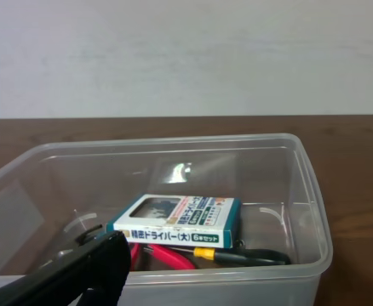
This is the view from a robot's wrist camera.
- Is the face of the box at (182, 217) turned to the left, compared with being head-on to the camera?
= yes
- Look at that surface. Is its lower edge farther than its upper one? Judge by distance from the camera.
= no
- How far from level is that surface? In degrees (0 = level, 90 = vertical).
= 12 degrees
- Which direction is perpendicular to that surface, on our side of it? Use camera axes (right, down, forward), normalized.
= (-0.08, -0.94, -0.32)
